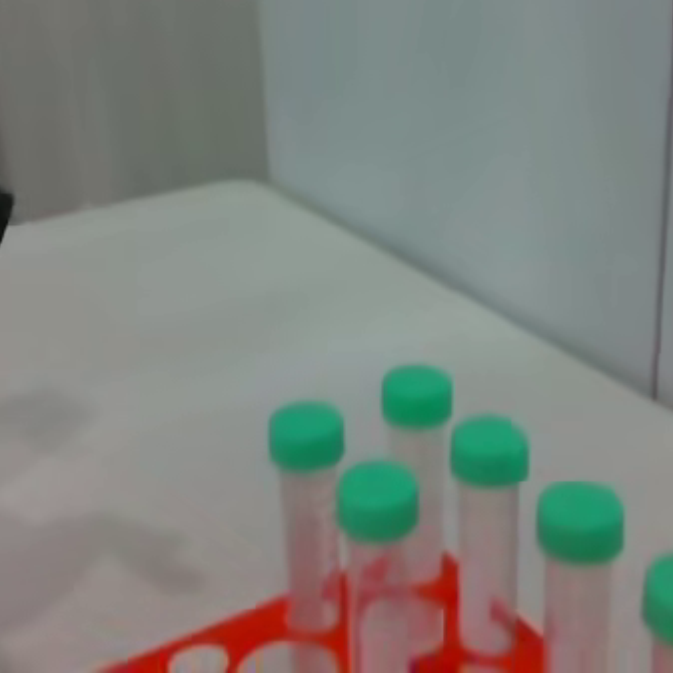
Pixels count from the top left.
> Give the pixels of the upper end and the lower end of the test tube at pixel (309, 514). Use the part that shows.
(303, 402) and (316, 632)
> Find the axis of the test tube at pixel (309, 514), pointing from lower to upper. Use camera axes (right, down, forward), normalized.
[-0.03, -0.78, -0.63]
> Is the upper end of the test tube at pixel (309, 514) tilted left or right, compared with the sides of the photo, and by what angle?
3° left.
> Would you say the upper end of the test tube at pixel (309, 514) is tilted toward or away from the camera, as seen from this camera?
Toward the camera.
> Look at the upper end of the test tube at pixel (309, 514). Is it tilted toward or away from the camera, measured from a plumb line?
Toward the camera.
